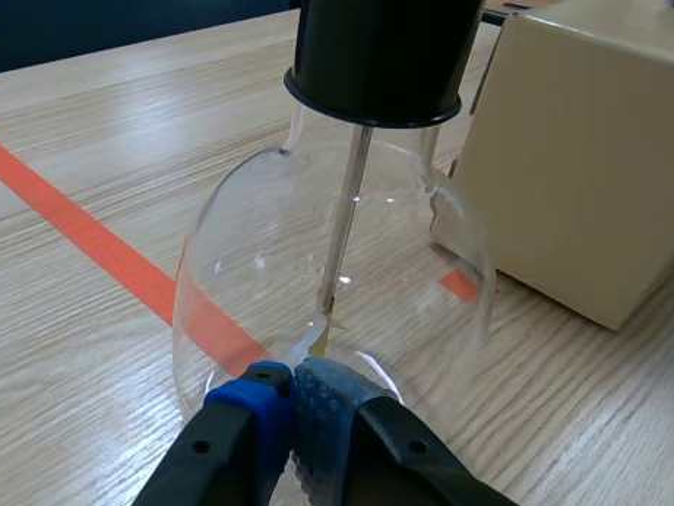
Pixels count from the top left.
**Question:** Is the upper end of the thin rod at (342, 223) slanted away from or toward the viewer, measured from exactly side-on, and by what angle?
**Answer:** 2° toward.

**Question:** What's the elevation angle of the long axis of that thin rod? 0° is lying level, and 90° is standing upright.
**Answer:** 61°.

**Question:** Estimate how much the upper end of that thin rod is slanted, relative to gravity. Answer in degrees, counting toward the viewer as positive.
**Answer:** -29

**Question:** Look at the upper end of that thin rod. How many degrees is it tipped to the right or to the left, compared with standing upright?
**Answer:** 3° right.

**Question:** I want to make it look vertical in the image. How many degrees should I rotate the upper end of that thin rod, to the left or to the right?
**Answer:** Turn it 13° left.

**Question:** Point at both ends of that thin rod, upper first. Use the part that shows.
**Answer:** (364, 125) and (322, 314)

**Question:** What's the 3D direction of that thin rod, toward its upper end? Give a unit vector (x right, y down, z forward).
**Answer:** x=0.21, y=-0.97, z=-0.09

